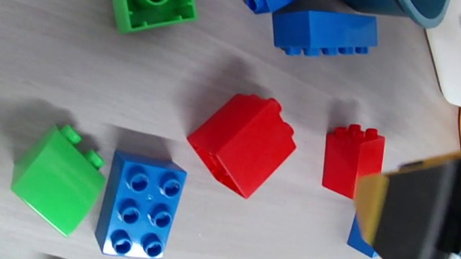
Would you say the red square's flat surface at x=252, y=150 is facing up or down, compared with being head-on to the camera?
down
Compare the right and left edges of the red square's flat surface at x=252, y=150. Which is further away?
right
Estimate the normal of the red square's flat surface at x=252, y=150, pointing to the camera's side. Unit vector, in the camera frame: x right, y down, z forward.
x=0.52, y=0.17, z=-0.84
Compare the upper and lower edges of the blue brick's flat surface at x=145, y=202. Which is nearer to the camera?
upper
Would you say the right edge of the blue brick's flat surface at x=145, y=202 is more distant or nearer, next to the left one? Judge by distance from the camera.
more distant
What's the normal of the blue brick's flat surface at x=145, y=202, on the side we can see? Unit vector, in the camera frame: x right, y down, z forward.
x=0.52, y=0.16, z=-0.84
